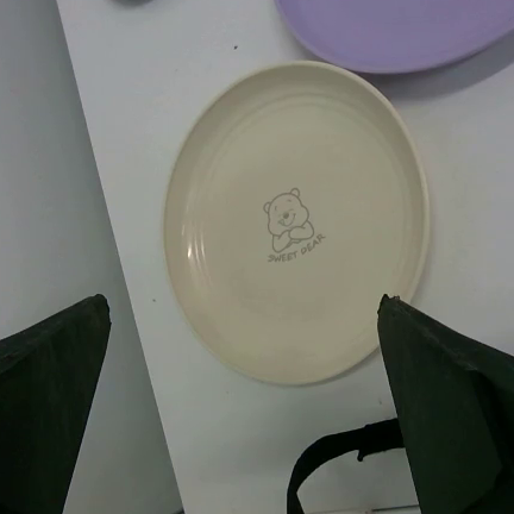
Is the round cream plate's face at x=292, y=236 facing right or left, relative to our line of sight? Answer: left
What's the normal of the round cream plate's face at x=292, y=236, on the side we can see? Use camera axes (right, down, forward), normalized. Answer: [-0.61, 0.02, -0.80]
